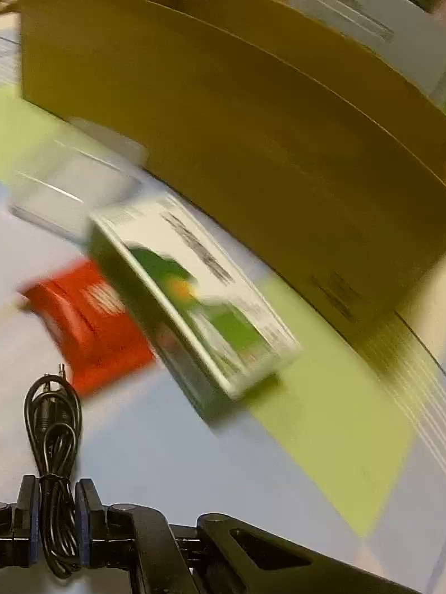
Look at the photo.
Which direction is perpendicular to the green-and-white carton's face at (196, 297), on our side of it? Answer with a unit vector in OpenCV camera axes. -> x=0.39, y=-0.58, z=-0.72
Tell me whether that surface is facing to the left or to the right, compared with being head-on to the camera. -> Right.
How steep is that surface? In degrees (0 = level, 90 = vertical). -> 1 degree.
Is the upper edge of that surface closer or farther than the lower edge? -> Farther.
